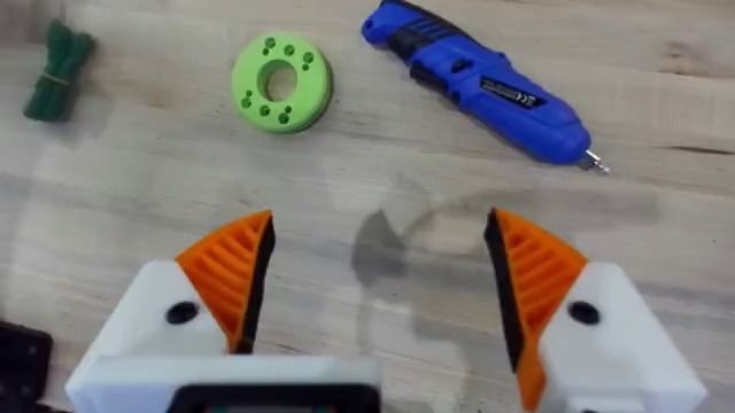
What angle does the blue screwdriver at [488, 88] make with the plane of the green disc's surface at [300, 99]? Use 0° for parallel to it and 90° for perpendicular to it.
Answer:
3°
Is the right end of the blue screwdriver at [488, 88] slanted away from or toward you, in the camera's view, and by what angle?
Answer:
Toward by 10°
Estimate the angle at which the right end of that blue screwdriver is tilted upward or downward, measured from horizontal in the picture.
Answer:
Down by 35°
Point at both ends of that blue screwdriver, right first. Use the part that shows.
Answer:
[608, 173] and [373, 7]
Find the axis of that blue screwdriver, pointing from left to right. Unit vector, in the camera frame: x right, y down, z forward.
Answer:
(0.75, 0.63, -0.20)
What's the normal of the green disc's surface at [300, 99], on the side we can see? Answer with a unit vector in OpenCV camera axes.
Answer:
(-0.17, -0.01, -0.98)
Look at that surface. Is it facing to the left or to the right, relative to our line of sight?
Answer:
Left
